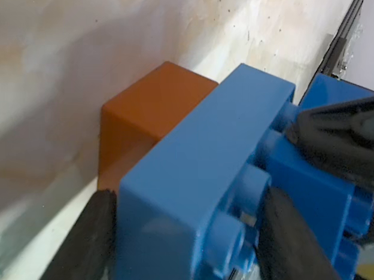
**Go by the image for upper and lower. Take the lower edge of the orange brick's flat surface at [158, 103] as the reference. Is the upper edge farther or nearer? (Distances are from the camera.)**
farther

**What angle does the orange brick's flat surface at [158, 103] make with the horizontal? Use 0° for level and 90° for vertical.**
87°

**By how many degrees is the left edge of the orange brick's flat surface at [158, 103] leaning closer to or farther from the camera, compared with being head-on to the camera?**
8° closer to the camera

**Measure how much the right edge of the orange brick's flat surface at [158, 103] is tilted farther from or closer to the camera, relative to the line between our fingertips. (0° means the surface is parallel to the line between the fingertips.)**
7° farther from the camera

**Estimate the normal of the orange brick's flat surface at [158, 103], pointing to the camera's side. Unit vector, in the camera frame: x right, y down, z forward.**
[0.12, -0.74, -0.66]

